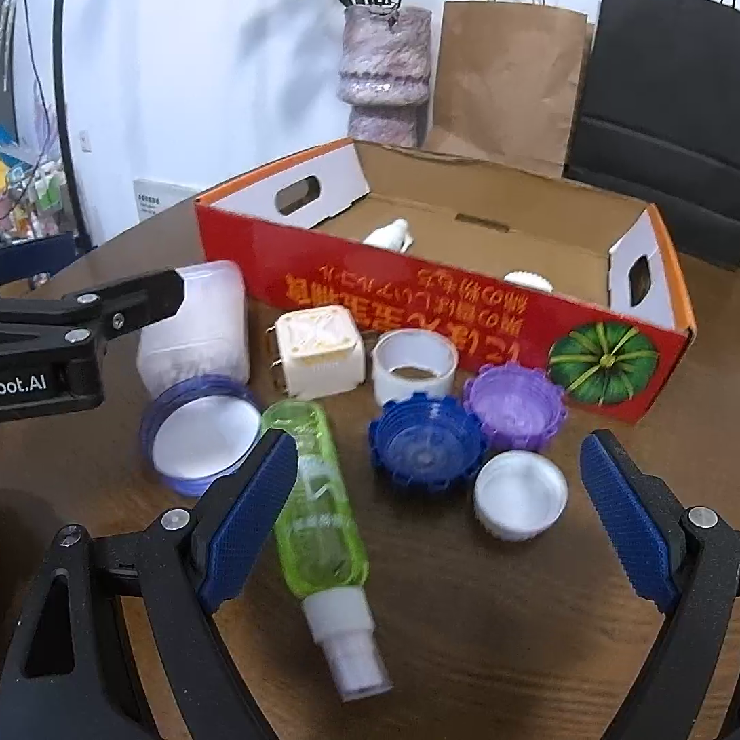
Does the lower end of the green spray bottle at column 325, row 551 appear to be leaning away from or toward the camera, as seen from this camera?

toward

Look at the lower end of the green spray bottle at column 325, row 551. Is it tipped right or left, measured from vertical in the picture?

right

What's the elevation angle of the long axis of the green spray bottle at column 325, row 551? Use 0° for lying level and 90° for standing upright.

3°

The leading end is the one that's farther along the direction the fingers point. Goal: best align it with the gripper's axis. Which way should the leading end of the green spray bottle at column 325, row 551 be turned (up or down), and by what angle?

turn it 27° down

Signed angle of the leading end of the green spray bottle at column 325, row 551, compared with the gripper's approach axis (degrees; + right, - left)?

-18

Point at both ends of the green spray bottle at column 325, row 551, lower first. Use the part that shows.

column 359, row 699 and column 306, row 398

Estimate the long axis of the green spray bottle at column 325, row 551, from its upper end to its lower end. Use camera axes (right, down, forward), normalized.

x=0.16, y=0.72, z=-0.67

